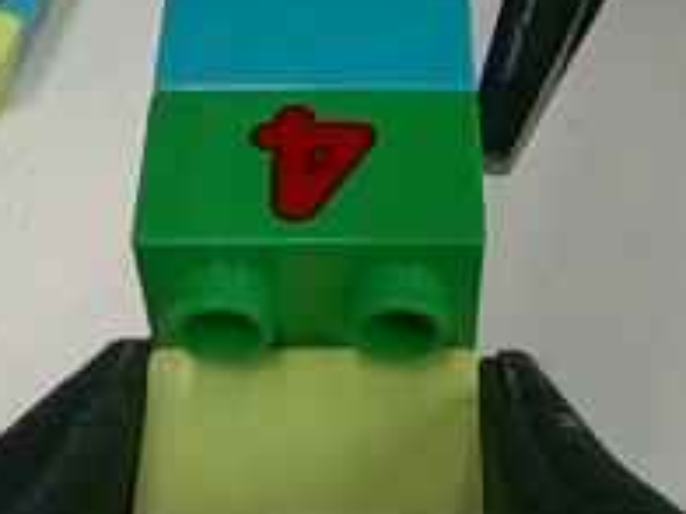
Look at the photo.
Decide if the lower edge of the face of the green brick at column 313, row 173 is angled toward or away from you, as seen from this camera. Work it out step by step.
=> Normal (right, down, forward): [-0.03, -0.56, -0.83]
Result: toward
